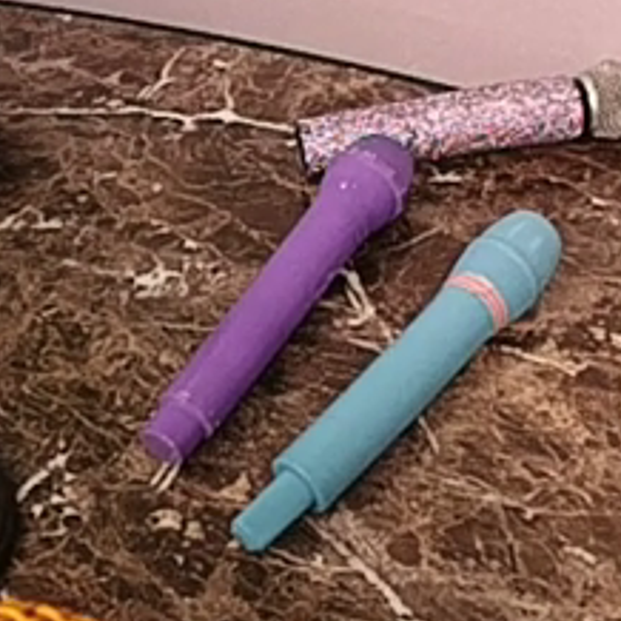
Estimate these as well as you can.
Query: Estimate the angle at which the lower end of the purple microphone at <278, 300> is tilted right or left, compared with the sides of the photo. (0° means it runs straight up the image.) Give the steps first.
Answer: Ends: lower <153, 455>; upper <399, 142>
Result: 38° left
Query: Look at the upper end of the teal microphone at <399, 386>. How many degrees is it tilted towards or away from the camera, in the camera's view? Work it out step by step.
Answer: Ends: upper <549, 221>; lower <242, 543>
Axis, lower to upper (right, down, forward): x=0.66, y=-0.61, z=0.45
Result: 29° away
